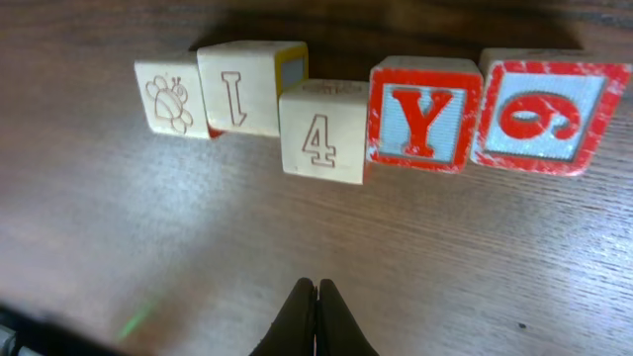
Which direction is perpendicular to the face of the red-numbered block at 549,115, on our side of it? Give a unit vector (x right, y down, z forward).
[-0.34, 0.44, -0.83]

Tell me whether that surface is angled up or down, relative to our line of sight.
down

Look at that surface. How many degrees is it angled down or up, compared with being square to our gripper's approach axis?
down by 3°

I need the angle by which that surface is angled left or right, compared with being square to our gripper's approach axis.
left by 20°

